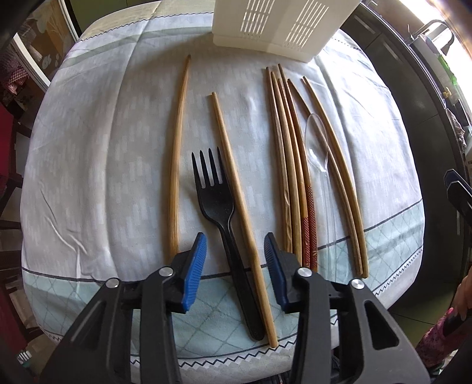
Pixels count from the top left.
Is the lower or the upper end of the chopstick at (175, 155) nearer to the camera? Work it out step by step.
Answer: Ends: lower (175, 257); upper (190, 54)
Axis, upper to lower (right, down, forward): (0.02, 0.99, -0.13)
Result: The lower end.
